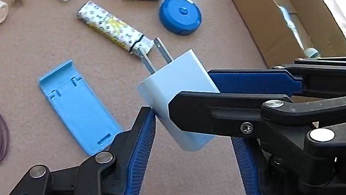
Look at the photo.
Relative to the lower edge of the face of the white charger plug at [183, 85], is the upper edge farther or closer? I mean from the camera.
farther
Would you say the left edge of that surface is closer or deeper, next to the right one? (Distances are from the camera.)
closer
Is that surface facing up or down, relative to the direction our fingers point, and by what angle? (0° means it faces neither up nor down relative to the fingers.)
up by 33 degrees
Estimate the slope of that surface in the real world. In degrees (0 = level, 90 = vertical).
16 degrees
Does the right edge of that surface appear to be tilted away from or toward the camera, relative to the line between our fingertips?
away from the camera
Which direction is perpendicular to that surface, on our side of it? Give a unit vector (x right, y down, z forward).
[0.22, -0.10, -0.97]
